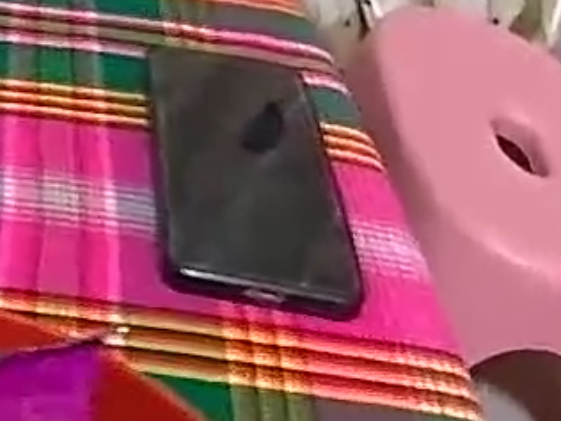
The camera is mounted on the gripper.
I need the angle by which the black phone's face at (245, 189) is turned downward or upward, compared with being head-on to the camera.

57 deg up

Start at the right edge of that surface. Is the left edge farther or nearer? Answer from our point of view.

nearer

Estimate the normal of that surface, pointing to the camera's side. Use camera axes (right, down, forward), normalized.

(0.26, -0.81, -0.53)

